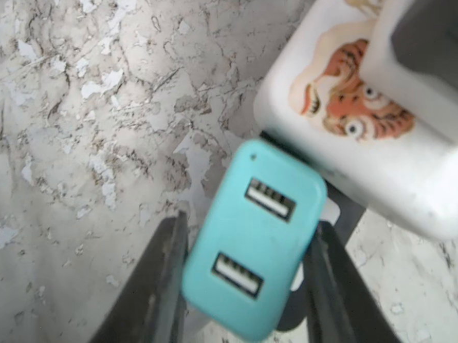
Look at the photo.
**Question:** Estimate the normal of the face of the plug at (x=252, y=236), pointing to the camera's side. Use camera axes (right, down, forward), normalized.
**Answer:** (-0.06, 0.10, -0.99)

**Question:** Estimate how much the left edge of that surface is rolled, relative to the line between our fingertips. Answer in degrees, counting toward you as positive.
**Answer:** -1

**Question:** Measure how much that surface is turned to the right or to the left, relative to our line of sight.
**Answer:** 0°

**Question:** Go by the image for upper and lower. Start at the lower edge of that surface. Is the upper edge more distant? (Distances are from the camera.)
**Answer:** no

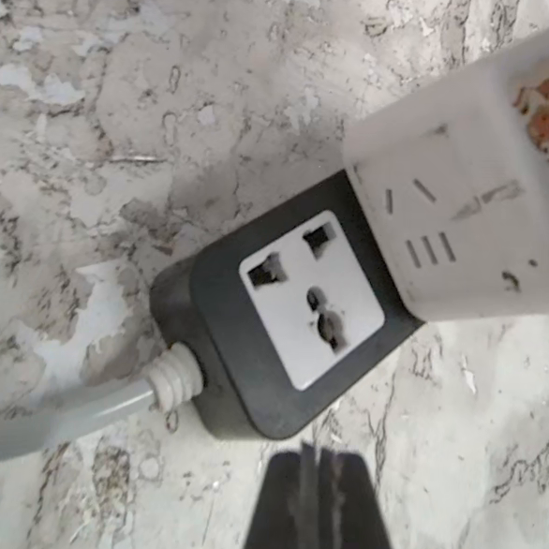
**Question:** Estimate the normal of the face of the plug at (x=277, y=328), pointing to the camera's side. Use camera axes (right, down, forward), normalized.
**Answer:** (0.46, -0.13, -0.88)

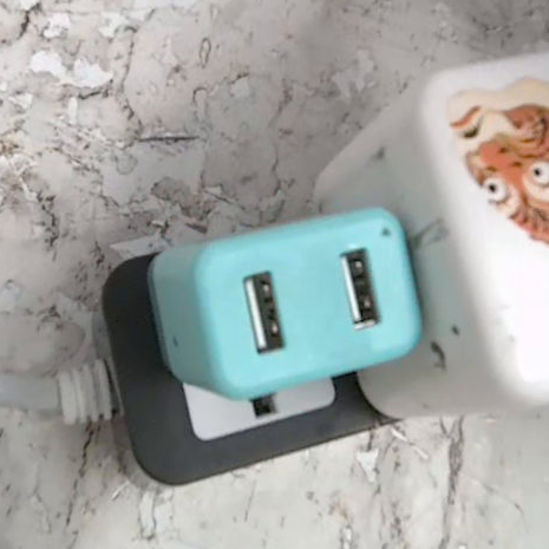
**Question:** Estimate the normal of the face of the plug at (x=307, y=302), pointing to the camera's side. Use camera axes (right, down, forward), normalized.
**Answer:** (0.26, -0.03, -0.96)

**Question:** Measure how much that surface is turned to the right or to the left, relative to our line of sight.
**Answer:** 17° to the right

